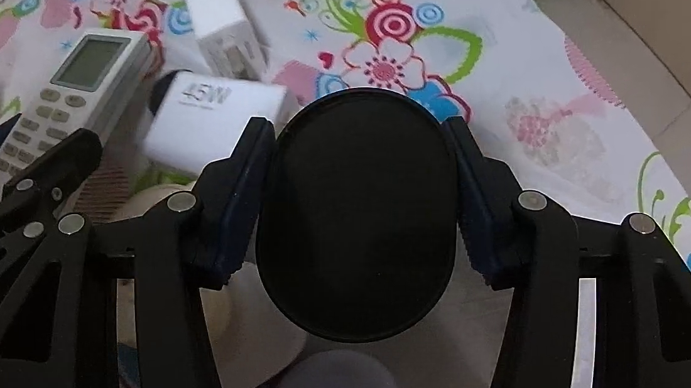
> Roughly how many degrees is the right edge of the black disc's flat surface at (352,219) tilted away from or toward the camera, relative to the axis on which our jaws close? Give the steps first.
Normal (right, down, forward): [-0.14, -0.15, -0.98]
Line between the fingertips: [1.00, 0.01, -0.02]
Result: Toward the camera by 7 degrees
